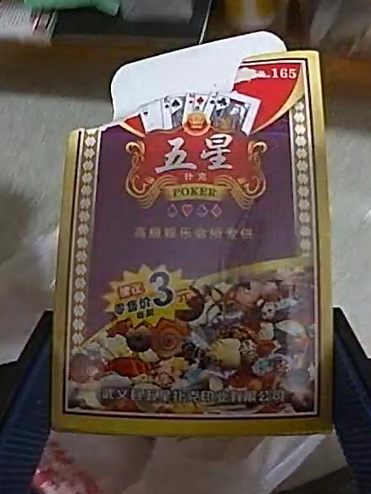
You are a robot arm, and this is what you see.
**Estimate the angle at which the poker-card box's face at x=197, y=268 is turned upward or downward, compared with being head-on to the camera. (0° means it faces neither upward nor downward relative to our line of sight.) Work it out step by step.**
Normal (right, down, forward): x=-0.05, y=-0.19, z=-0.98
Result: upward by 8 deg

